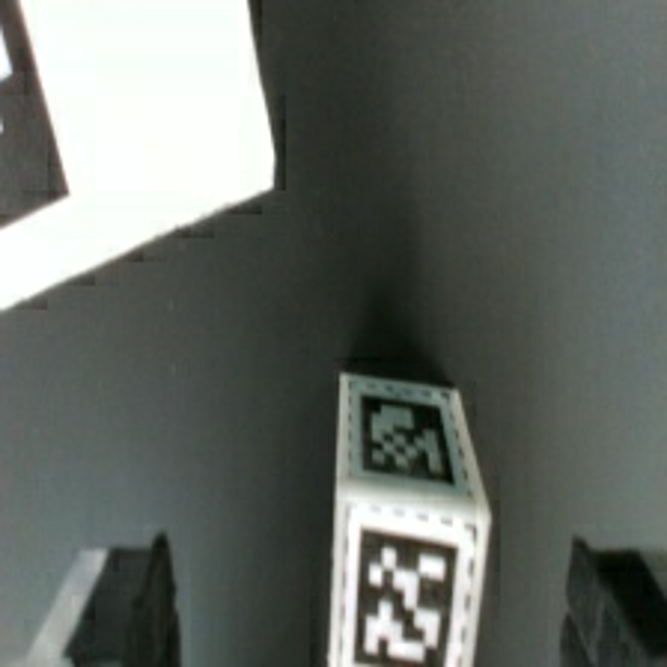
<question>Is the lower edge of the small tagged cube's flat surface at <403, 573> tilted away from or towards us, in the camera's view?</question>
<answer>away from us</answer>
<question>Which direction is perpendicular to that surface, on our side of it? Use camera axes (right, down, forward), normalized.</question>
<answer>[-0.07, 0.35, -0.93]</answer>
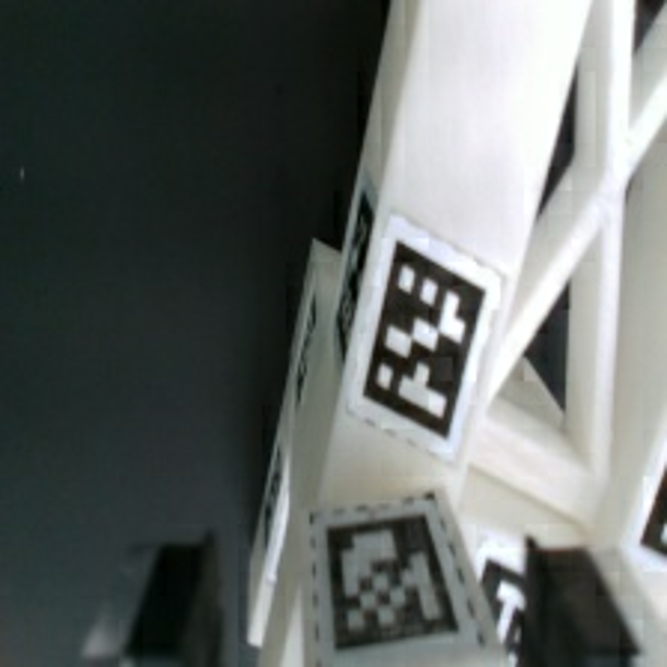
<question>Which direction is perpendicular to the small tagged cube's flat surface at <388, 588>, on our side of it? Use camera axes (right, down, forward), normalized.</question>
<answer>[-0.02, -0.94, -0.34]</answer>
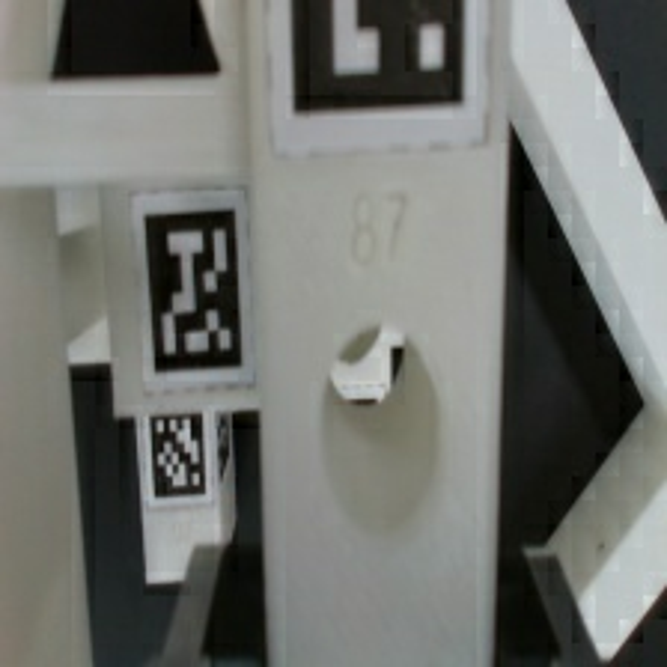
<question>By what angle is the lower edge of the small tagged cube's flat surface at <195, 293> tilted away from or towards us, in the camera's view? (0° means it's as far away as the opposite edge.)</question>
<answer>away from us by 9°</answer>
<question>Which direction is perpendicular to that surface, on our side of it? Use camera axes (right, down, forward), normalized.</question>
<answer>[-0.03, 0.19, -0.98]</answer>
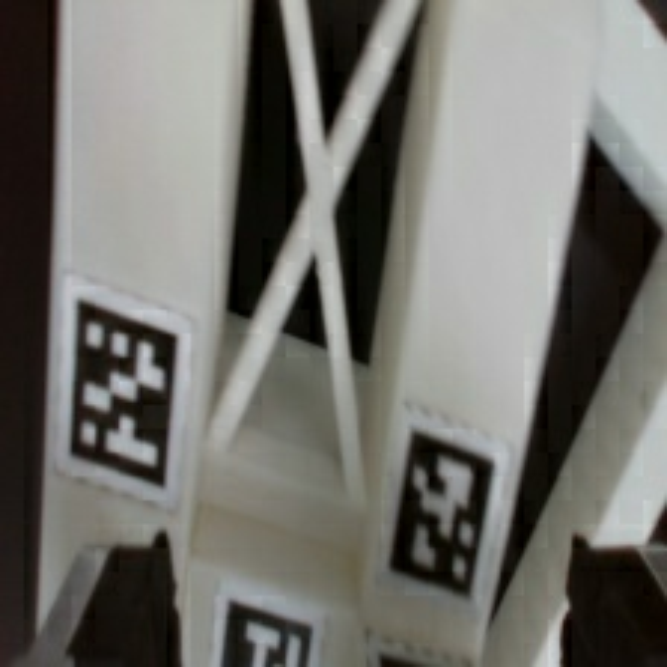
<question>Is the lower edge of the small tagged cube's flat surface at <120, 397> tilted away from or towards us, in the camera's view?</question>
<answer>away from us</answer>
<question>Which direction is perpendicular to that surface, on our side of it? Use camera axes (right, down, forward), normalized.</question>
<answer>[0.04, 0.32, -0.95]</answer>
